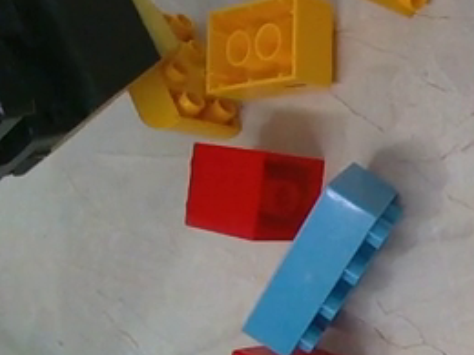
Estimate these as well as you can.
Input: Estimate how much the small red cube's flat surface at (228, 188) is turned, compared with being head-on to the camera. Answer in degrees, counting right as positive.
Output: -51
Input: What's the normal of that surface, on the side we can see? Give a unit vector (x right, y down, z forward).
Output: (-0.76, -0.06, -0.64)
